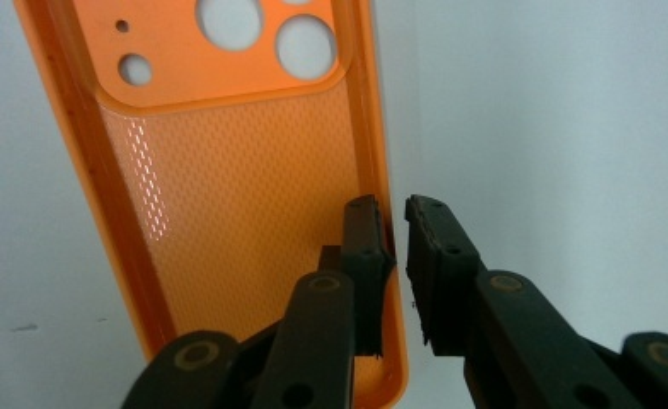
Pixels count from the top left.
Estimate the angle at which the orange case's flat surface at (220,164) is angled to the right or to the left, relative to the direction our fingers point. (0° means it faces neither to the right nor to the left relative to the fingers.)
To the right by 12 degrees
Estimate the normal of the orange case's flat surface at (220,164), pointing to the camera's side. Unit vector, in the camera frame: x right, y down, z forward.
x=0.15, y=0.23, z=-0.96
